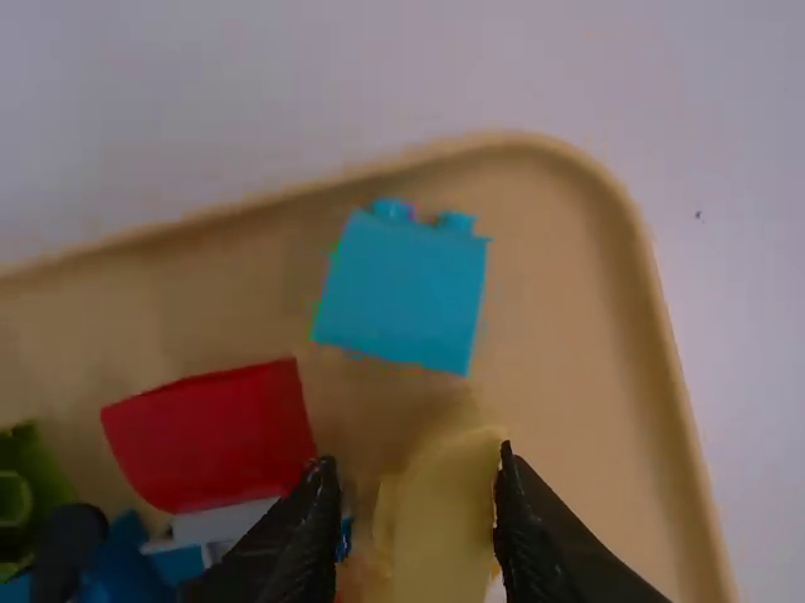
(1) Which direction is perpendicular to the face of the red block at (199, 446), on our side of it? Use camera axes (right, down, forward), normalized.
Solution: (-0.02, 0.12, -0.99)
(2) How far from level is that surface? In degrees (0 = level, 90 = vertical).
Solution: 7 degrees.
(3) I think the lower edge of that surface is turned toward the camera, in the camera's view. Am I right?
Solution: No.
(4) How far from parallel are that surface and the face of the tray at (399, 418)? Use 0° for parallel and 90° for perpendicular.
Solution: 6 degrees.
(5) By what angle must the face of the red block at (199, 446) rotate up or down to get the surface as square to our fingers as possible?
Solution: Turn it down by 18 degrees.
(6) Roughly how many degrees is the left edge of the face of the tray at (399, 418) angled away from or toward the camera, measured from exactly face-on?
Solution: Away by 3 degrees.
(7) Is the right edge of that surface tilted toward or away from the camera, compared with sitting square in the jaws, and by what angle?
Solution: Toward by 1 degree.
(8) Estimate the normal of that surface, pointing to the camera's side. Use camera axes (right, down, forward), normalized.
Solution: (-0.04, 0.03, -1.00)
